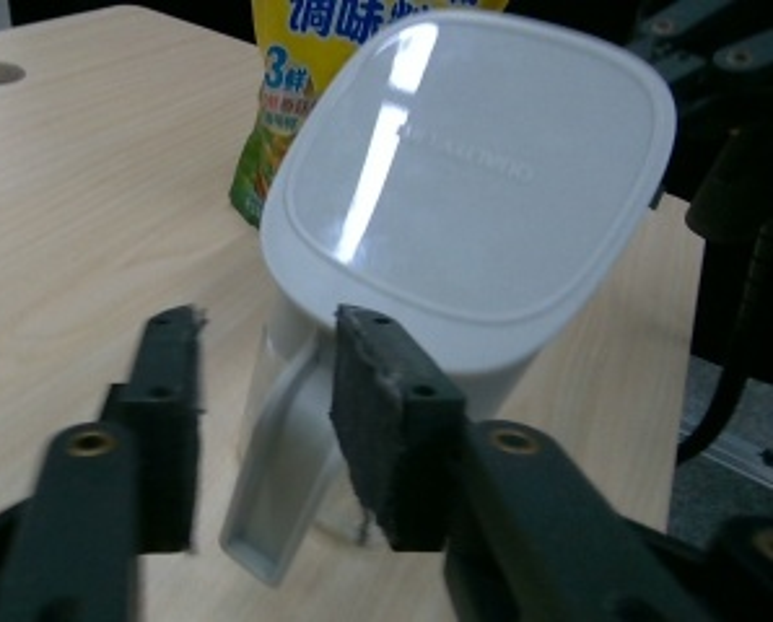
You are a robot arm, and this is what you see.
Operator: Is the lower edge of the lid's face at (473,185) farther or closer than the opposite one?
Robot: Closer.
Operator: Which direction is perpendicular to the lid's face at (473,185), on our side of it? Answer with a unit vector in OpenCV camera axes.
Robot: [0.05, -0.32, -0.95]
